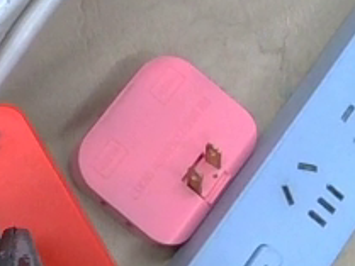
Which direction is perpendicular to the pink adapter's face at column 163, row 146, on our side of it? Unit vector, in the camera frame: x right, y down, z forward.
(0.33, -0.14, -0.93)
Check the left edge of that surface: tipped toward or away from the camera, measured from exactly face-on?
toward the camera
